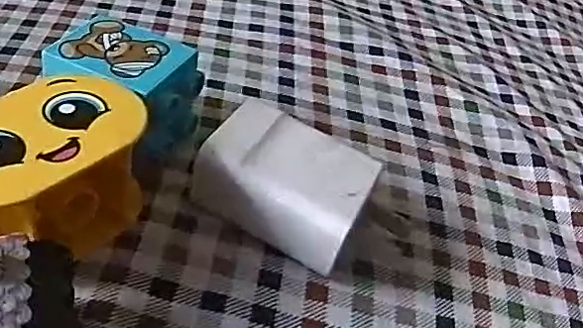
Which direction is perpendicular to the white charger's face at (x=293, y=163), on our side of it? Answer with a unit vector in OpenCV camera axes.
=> (0.23, -0.72, -0.65)
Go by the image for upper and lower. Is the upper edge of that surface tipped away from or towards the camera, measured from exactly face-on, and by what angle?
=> away by 48°
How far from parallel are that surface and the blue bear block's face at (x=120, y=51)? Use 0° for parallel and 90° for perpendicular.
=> 2°
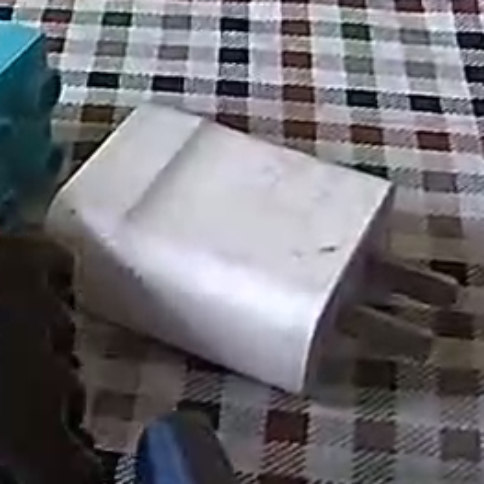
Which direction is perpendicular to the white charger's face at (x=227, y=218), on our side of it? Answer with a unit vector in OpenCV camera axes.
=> (0.06, -0.70, -0.71)
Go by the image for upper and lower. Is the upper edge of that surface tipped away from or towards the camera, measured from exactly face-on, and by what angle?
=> away by 46°
